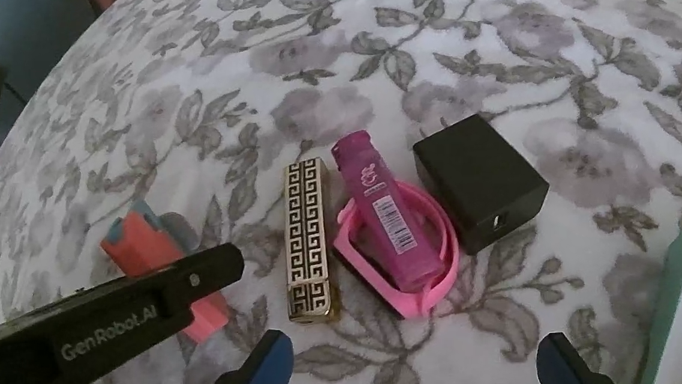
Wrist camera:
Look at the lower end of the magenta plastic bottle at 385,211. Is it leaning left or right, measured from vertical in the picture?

Right.

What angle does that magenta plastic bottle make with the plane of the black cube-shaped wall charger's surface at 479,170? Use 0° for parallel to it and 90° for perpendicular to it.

2 degrees.

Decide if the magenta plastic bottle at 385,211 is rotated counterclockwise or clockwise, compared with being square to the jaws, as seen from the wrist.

Counterclockwise.

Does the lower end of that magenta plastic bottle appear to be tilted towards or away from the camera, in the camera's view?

Towards the camera.

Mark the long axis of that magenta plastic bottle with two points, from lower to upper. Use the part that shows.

424,287 and 347,135

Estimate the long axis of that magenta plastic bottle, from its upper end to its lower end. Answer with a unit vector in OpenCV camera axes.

x=0.33, y=0.75, z=-0.58

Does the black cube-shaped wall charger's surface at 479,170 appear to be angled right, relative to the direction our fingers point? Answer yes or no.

No.

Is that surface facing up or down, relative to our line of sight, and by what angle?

Up by 36 degrees.

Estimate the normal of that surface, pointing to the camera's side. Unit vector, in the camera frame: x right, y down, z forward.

x=-0.30, y=-0.53, z=-0.79

